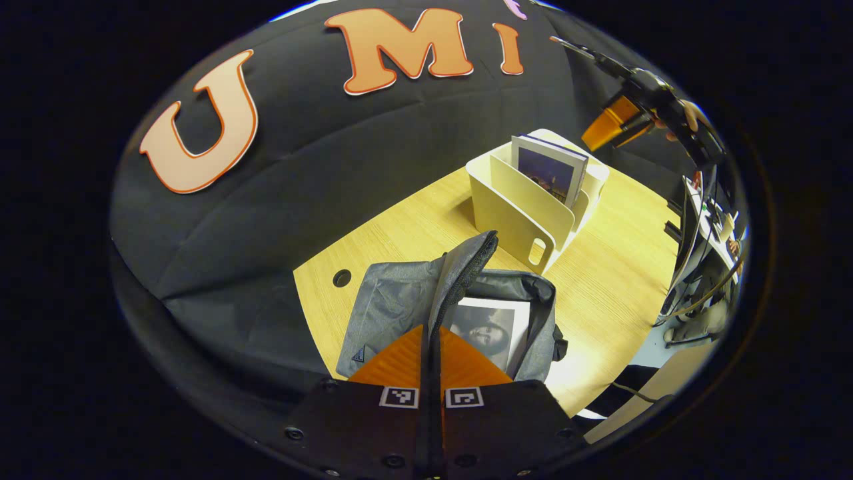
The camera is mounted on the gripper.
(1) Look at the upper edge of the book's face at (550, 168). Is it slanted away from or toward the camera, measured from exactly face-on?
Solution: toward the camera
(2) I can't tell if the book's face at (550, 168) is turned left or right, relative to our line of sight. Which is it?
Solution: left
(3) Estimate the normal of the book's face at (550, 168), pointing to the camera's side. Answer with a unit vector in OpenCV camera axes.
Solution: [-0.81, 0.55, -0.21]
